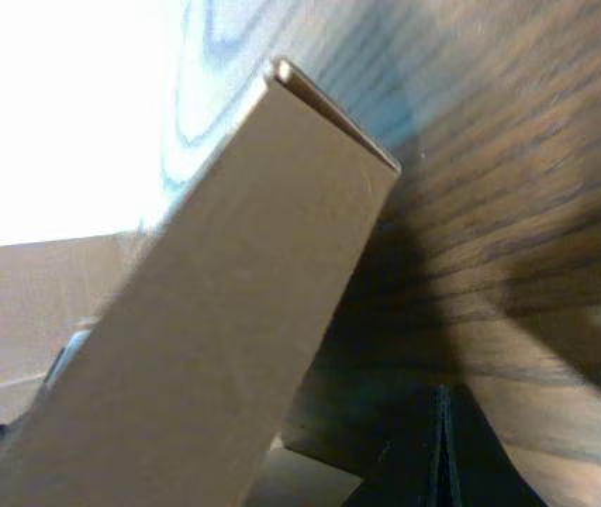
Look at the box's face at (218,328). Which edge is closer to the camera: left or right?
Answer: Left
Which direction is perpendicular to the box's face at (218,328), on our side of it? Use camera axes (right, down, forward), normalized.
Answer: [0.38, -0.06, -0.92]
